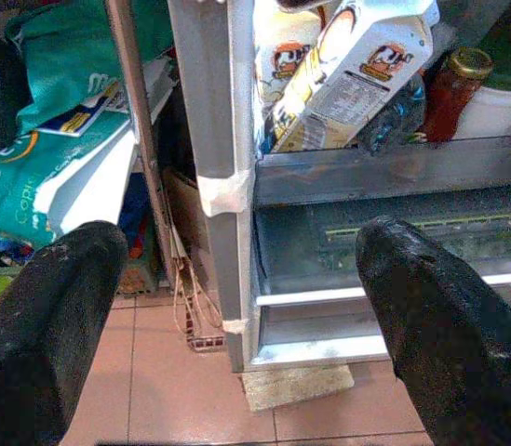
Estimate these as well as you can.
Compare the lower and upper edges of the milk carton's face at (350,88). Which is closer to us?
upper
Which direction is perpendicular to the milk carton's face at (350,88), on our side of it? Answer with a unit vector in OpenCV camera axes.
[0.00, 0.82, -0.57]
